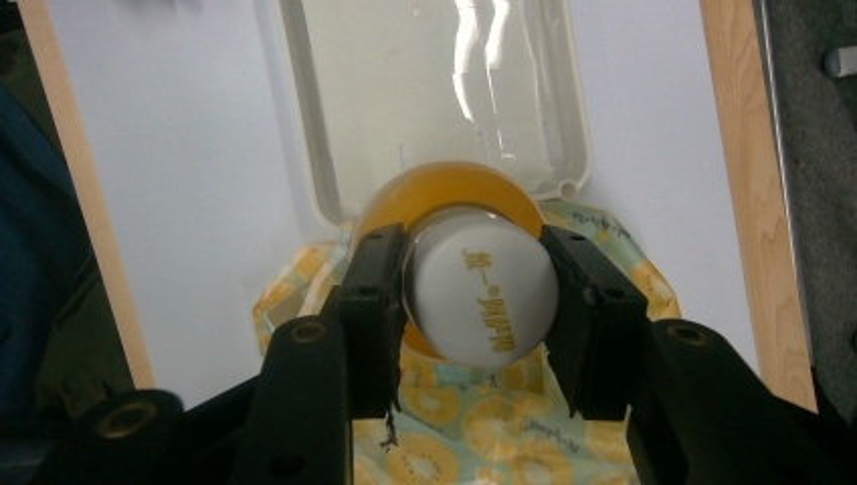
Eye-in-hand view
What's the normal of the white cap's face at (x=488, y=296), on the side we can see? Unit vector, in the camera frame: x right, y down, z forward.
x=0.07, y=0.06, z=-1.00
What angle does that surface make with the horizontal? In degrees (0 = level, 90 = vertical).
5 deg
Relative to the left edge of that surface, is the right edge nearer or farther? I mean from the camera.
Farther
